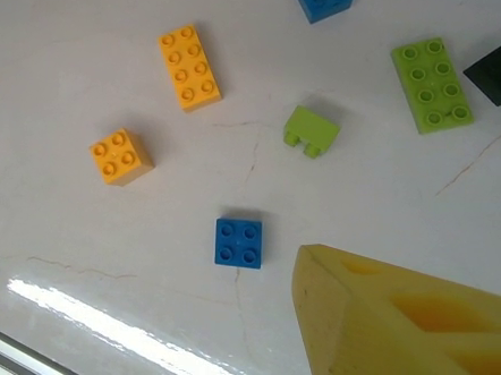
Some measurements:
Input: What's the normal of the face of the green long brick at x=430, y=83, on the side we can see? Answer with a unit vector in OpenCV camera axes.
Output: (-0.11, -0.03, -0.99)
